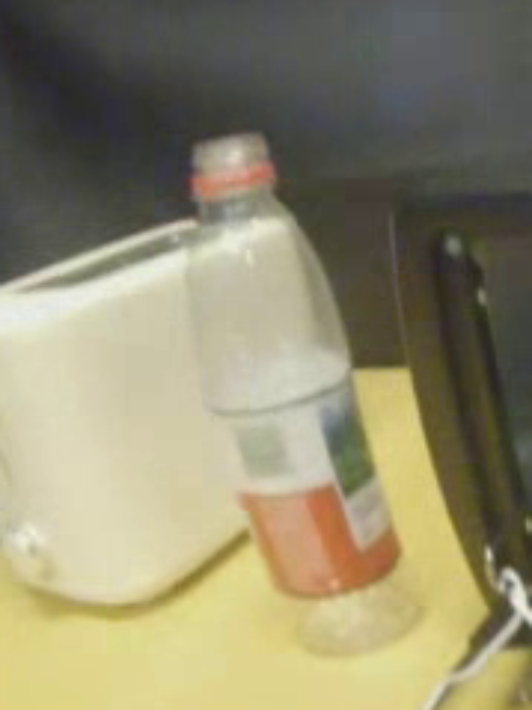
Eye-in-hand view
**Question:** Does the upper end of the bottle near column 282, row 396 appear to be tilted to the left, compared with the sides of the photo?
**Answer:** yep

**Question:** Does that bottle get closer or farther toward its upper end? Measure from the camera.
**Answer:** closer

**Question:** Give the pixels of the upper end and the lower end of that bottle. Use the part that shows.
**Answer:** column 231, row 135 and column 369, row 649

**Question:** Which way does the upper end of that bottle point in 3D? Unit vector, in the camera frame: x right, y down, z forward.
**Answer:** (-0.23, -0.96, -0.18)

